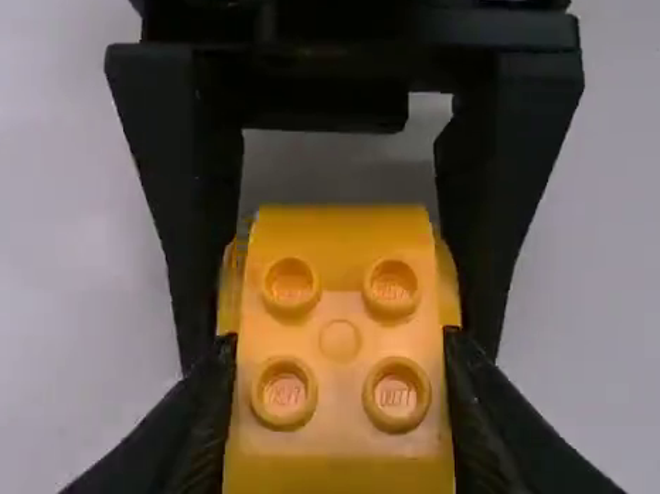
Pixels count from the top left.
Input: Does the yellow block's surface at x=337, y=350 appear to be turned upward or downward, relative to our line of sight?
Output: Up.
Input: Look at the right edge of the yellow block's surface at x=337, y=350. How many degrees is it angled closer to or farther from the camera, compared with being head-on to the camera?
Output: 1 deg closer.
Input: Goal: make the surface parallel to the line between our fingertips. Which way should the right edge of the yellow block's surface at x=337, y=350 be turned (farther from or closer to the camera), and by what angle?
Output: Turn it 1 deg farther from the camera.
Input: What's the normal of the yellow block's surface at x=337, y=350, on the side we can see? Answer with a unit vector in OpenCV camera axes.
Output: (-0.03, -0.41, -0.91)
